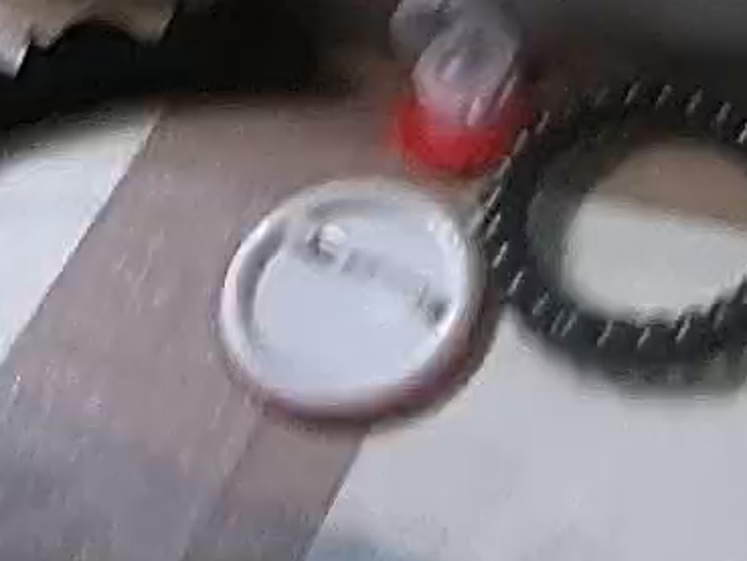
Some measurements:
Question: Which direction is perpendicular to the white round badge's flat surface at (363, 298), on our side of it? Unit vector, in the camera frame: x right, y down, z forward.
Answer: [-0.25, -0.48, -0.84]

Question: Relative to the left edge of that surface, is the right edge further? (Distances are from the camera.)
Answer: No

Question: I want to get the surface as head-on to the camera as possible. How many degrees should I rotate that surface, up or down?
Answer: Turn it down by 29°

